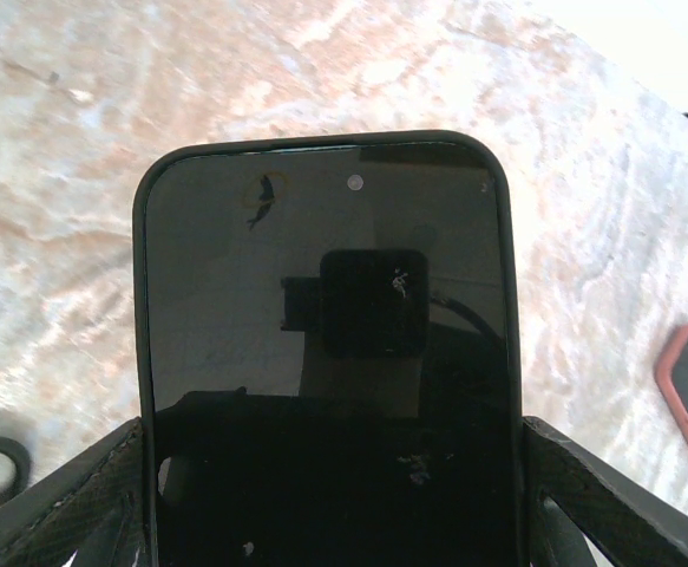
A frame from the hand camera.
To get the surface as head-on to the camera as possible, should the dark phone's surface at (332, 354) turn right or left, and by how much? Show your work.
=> Normal (right, down, forward): [0.02, -0.04, -1.00]
Result: 0 deg
